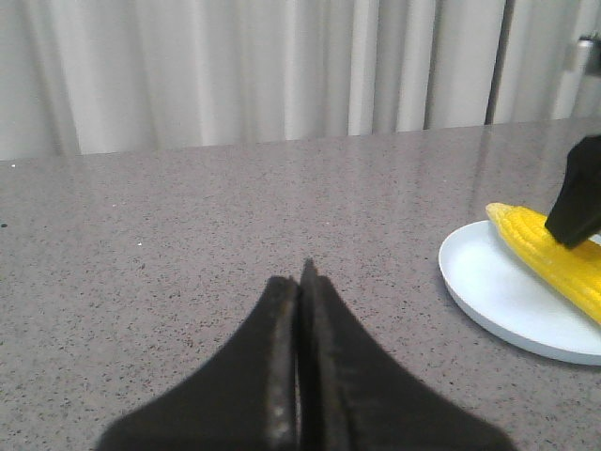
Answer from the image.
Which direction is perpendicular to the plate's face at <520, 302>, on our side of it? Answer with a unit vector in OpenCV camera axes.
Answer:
(0.00, -0.86, -0.51)
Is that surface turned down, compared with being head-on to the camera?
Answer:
no
